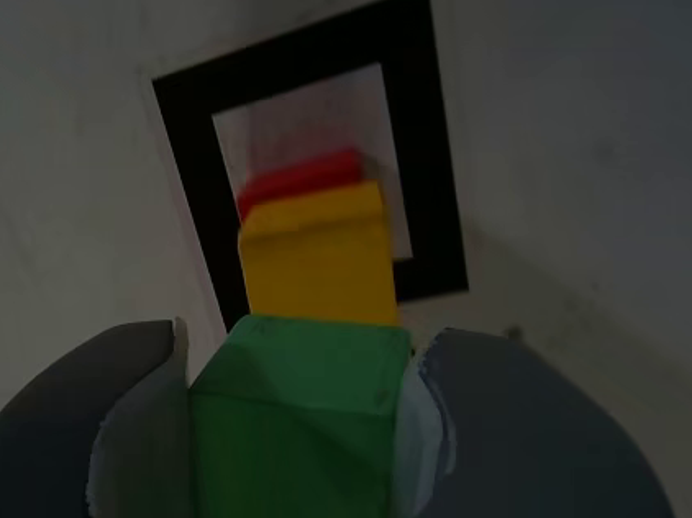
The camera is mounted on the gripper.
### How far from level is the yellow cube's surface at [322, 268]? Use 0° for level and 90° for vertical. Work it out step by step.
Normal (right, down, forward): [0.01, 0.23, -0.97]
Up: [0.01, 0.28, -0.96]
Result: 3°

